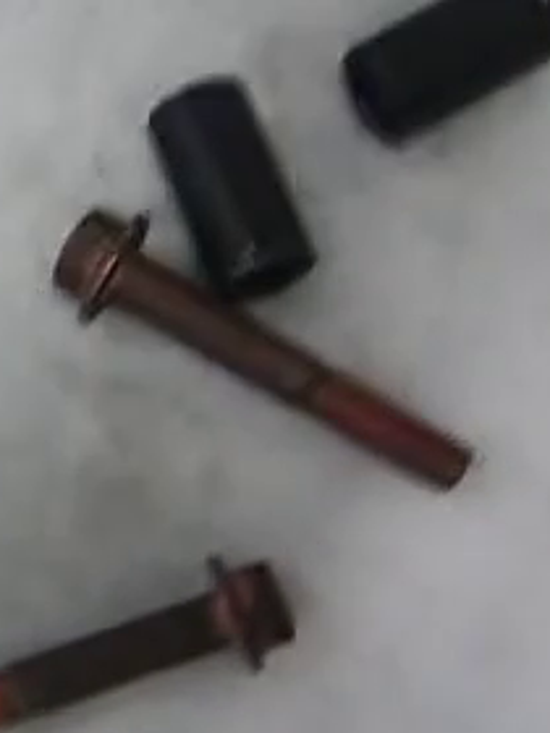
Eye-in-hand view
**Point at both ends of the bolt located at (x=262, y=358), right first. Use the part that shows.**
(x=464, y=474) and (x=64, y=243)

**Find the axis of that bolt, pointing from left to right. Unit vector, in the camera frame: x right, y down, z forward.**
(0.86, 0.51, -0.02)

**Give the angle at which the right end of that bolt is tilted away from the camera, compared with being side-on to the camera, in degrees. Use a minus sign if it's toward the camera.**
-2

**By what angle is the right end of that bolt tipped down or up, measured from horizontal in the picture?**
Down by 30 degrees.

